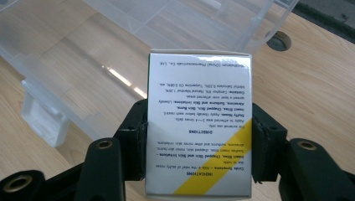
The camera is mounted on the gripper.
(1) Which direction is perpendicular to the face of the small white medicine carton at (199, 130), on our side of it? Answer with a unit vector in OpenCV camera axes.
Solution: x=-0.01, y=-0.09, z=-1.00
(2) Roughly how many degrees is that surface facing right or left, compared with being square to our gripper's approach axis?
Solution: 1 deg left
